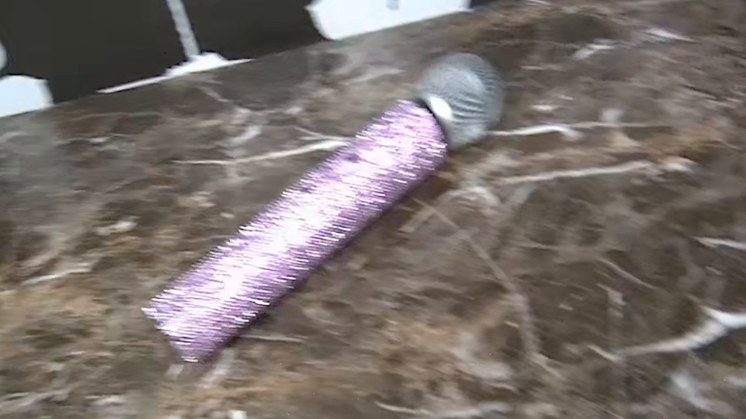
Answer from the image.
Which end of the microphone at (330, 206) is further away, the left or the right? Right
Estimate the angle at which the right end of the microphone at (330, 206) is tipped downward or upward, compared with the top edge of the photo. Up by 39 deg
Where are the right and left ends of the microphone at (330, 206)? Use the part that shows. (496, 70) and (167, 340)
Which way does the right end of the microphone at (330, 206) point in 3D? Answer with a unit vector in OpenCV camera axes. [0.74, -0.57, 0.35]
